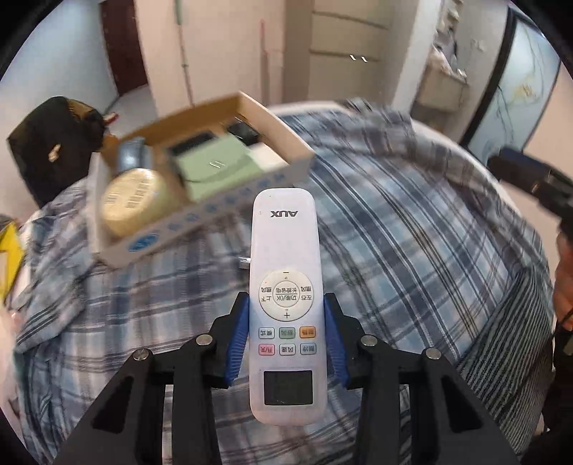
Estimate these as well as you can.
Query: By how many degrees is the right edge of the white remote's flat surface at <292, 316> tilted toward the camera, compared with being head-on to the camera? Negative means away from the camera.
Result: -1
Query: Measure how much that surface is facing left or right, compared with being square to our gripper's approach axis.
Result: 1° left
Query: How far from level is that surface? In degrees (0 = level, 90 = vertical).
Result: 7°
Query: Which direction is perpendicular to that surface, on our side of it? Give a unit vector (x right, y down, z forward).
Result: [0.00, -0.47, -0.88]
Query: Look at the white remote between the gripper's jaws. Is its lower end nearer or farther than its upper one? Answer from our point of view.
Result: nearer
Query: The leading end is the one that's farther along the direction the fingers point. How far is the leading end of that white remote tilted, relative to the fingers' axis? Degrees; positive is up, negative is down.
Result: 49
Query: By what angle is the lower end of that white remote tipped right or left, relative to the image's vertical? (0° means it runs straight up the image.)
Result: 2° right
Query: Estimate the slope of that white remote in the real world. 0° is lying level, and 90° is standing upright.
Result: 6°
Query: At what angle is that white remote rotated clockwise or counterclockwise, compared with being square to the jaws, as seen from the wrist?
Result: 2° counterclockwise
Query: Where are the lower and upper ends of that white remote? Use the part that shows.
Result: <290, 425> and <284, 188>
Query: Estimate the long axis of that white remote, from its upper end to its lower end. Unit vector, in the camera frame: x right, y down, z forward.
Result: [0.02, 0.88, -0.47]
